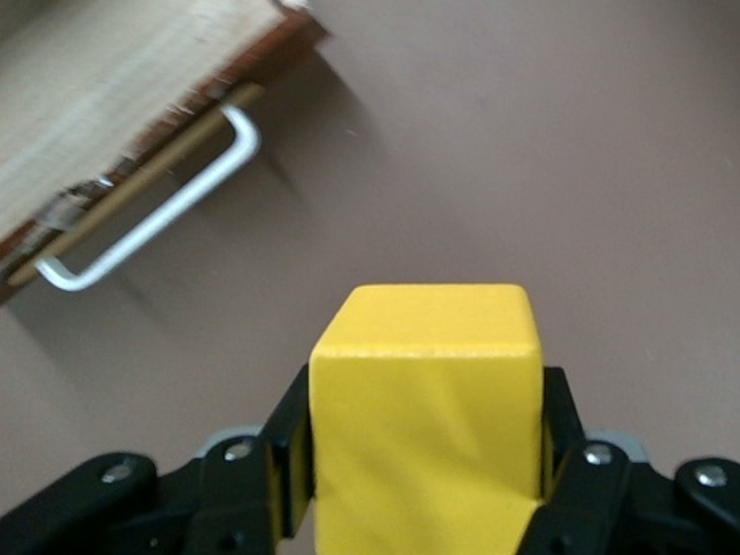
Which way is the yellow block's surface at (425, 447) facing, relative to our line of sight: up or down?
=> Down
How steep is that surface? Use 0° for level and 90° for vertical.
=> 2°
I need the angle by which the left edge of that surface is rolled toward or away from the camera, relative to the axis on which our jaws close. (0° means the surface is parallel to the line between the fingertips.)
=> Away by 1°
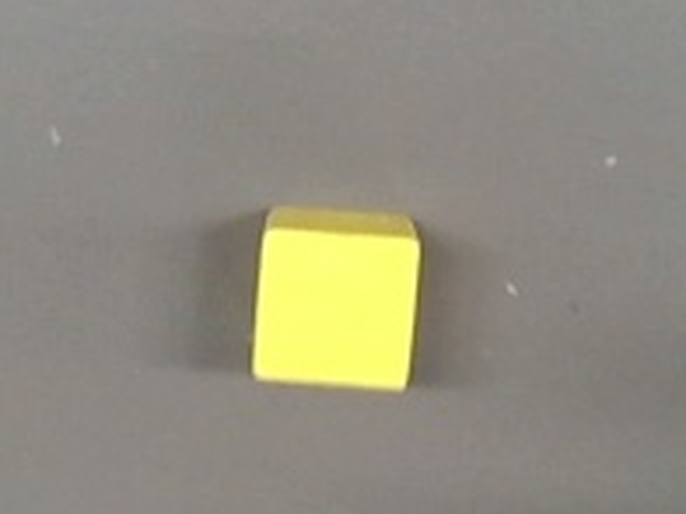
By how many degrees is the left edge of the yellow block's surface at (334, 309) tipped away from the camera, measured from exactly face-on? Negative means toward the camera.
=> 1
